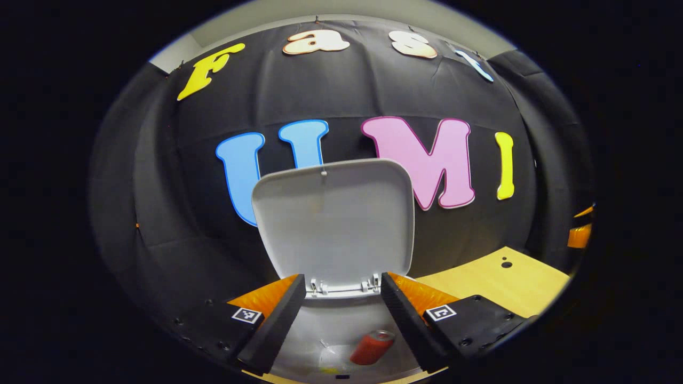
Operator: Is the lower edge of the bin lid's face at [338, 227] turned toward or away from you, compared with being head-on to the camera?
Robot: Away from me
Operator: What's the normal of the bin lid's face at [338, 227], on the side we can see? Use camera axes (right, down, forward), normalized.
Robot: (0.04, 0.19, -0.98)
